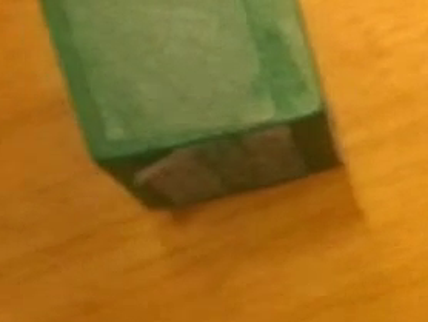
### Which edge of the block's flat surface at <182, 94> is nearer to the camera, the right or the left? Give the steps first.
Normal (right, down, forward): x=-0.13, y=-0.14, z=-0.98
Result: right

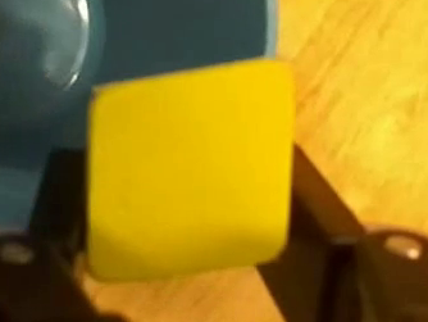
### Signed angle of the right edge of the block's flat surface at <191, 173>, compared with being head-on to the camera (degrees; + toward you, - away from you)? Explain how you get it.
Normal (right, down, forward): x=0.16, y=0.15, z=-0.98
Result: -8

